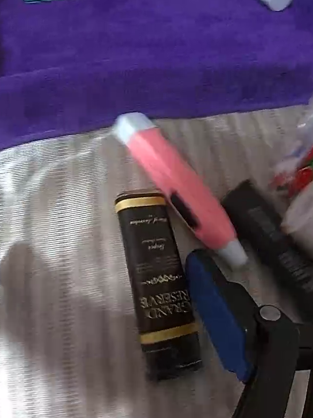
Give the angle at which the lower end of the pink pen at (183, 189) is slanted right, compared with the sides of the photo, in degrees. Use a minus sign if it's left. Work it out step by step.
Ends: lower (242, 265); upper (120, 115)
Result: 39
